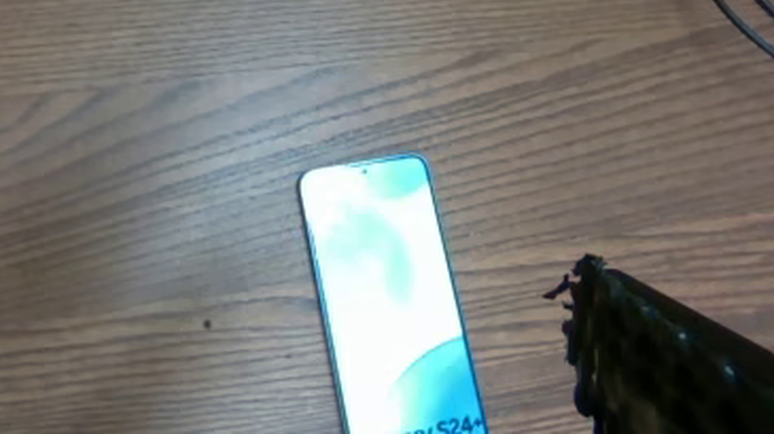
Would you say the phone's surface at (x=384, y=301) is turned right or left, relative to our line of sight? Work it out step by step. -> Normal (right, down, forward): [0.29, -0.02, -0.96]
Result: right
